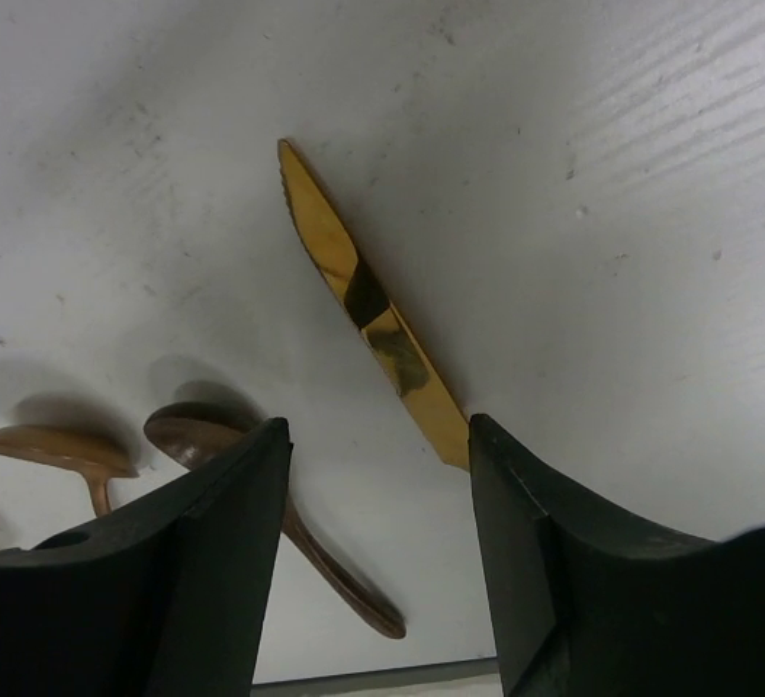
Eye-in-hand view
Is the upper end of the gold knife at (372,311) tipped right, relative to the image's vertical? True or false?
False.
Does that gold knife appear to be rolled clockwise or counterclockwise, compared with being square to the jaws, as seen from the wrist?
Counterclockwise.
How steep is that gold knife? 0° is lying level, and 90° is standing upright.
2 deg.
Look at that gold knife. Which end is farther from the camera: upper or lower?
Lower.
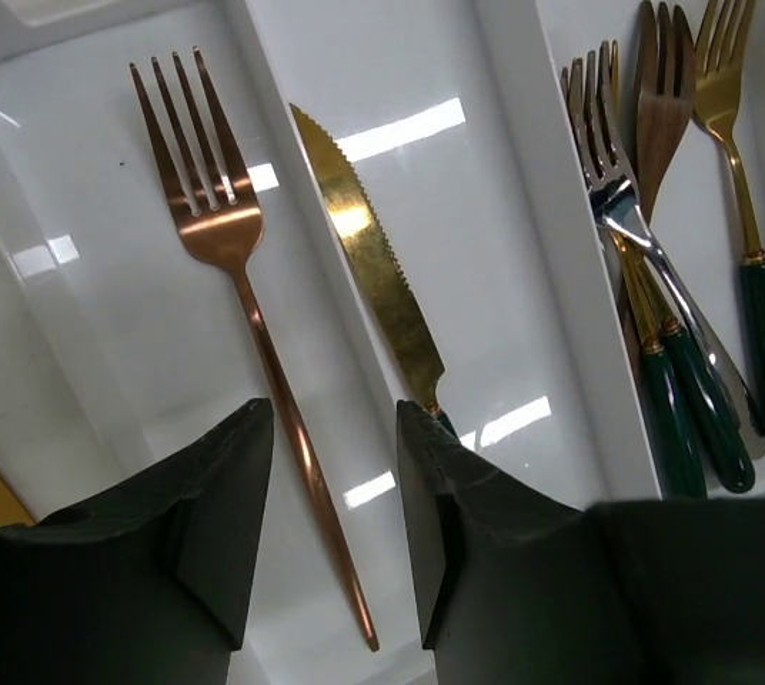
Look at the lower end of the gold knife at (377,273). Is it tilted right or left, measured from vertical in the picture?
Right.
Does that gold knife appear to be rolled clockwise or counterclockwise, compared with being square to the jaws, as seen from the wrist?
Counterclockwise.
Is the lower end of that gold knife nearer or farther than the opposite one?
Farther.
